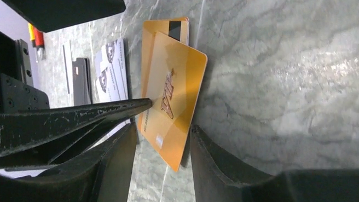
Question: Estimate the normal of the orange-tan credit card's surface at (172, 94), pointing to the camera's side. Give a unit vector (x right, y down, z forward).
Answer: x=-0.78, y=0.12, z=-0.62

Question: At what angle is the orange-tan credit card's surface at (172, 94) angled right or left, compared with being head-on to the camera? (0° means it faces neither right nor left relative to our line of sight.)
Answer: 53° left

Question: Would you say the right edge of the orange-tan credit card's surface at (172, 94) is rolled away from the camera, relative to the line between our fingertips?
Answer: nope

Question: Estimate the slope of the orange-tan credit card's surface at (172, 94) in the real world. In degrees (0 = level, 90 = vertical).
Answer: 1°

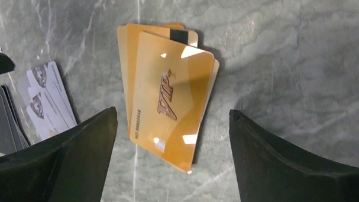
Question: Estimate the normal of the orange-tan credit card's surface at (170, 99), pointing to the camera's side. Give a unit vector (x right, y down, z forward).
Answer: x=-0.53, y=0.31, z=-0.79

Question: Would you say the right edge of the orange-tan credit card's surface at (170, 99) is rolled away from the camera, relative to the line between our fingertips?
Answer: nope

